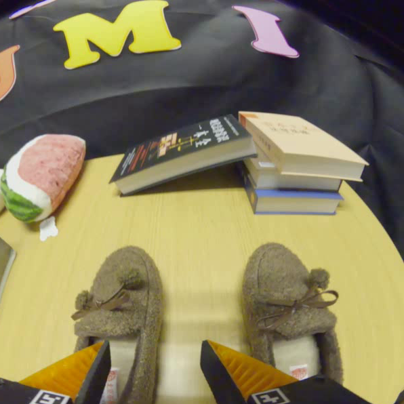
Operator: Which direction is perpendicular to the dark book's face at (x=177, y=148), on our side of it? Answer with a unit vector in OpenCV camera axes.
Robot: [-0.35, -0.69, -0.63]
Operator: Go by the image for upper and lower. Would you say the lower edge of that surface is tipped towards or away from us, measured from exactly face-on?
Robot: towards
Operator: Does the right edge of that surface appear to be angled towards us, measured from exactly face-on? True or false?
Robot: true
